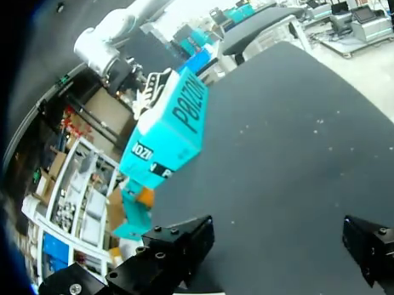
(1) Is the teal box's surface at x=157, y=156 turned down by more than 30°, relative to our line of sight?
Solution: Yes.
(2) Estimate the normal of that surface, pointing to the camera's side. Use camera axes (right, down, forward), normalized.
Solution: (-0.06, 0.67, -0.74)
